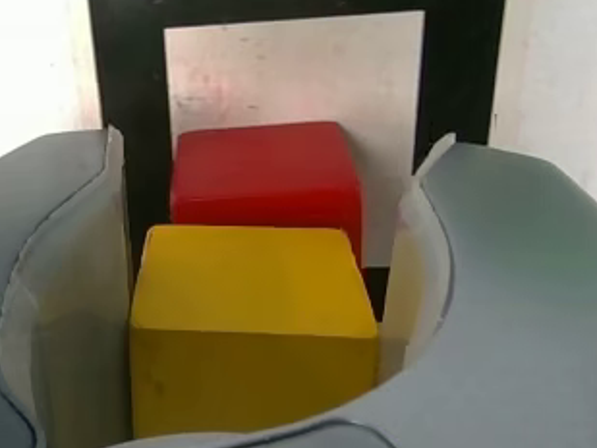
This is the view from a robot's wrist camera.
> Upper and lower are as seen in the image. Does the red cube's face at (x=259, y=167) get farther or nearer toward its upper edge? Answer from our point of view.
farther
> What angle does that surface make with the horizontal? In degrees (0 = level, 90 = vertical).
88 degrees
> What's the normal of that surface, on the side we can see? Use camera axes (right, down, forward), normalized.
x=-0.02, y=-0.87, z=-0.50
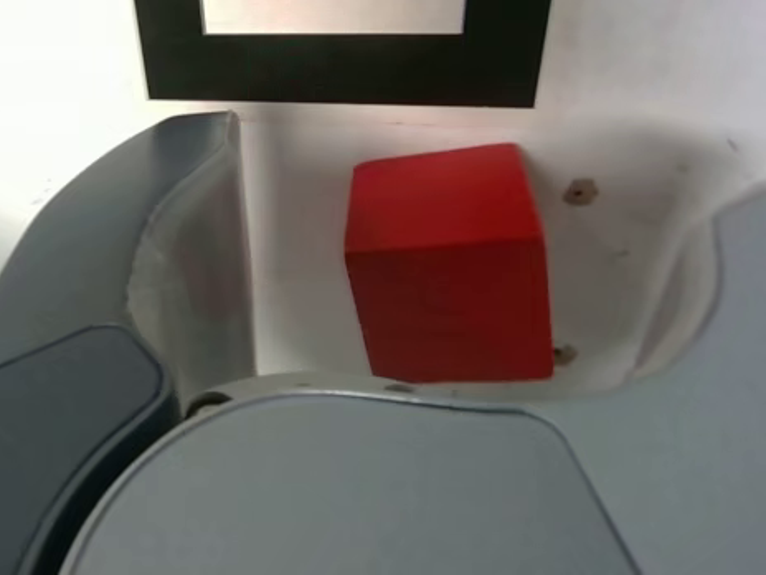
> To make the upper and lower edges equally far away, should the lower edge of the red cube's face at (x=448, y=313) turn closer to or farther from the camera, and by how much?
turn it 40 degrees closer to the camera
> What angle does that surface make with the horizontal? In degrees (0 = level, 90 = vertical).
2 degrees
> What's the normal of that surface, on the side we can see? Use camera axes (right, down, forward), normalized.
x=-0.02, y=0.61, z=-0.79
